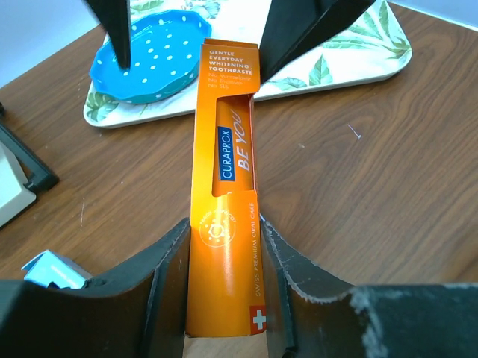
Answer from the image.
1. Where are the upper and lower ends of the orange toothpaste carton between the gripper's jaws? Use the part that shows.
(x=224, y=39) and (x=226, y=336)
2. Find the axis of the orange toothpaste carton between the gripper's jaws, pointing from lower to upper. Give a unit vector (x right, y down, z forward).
x=-0.03, y=-0.89, z=0.46
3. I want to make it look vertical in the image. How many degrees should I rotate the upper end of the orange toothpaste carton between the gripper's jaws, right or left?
0°
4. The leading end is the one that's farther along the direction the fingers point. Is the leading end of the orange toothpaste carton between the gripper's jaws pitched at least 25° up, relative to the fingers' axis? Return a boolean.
False
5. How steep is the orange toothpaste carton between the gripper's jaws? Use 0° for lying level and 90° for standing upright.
3°
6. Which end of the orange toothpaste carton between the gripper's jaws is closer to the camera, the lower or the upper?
Lower
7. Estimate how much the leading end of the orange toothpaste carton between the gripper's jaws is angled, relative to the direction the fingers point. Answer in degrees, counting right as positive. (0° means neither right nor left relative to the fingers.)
-2
